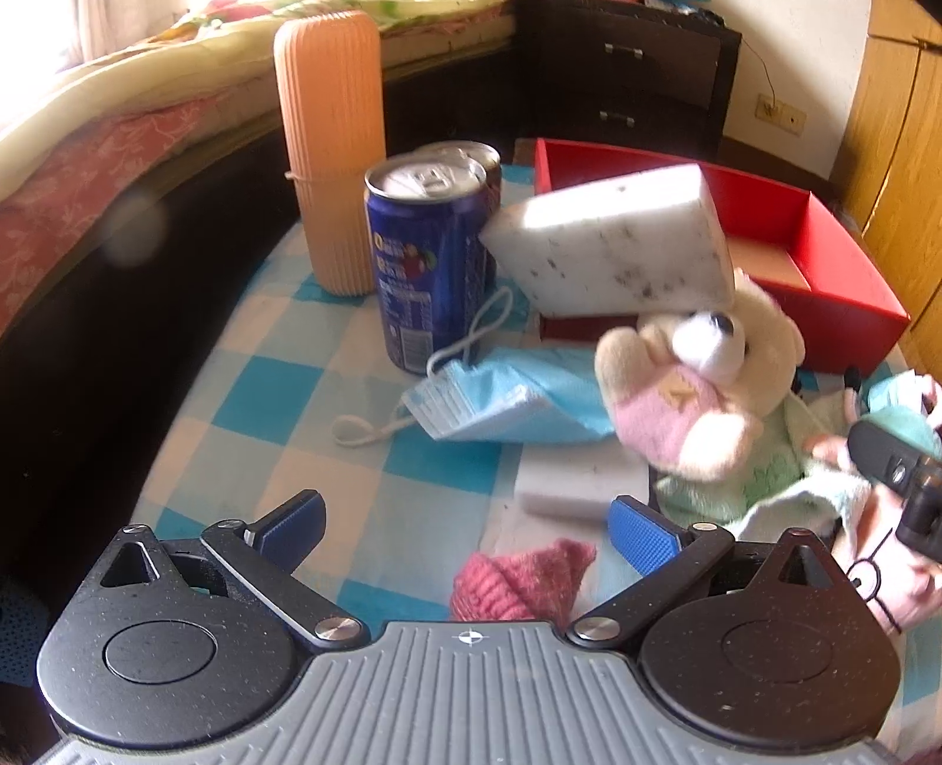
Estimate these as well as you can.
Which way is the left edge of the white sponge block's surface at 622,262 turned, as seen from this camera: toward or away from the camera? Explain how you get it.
Normal (right, down, forward): (-0.40, 0.85, -0.35)
Result: away from the camera
